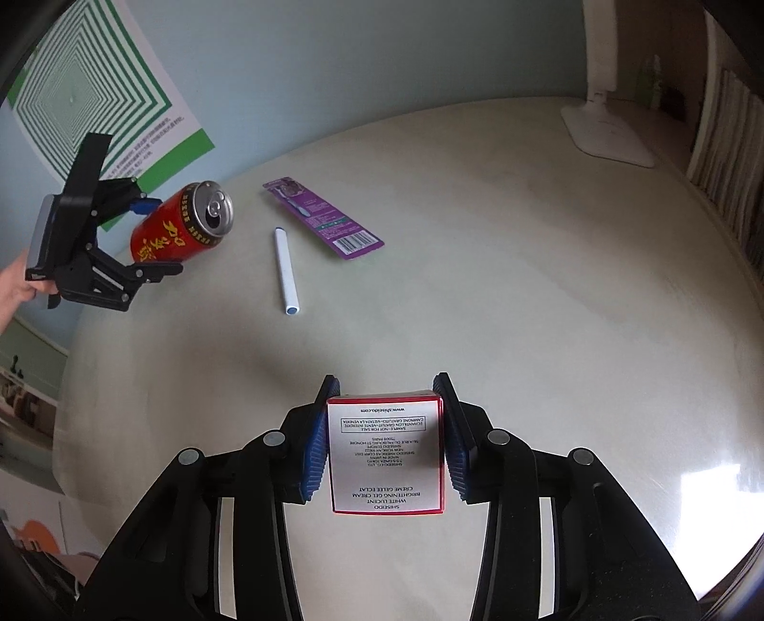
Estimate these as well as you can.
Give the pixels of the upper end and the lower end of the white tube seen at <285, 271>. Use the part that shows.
<279, 227> and <293, 314>
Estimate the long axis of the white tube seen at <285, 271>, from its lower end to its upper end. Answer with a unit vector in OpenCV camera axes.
x=-0.33, y=-0.78, z=0.54
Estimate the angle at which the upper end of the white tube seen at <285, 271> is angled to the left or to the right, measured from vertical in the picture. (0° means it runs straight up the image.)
9 degrees left.
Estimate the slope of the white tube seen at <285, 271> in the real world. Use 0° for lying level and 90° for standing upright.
1 degree.
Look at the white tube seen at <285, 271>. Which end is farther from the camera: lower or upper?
Upper.
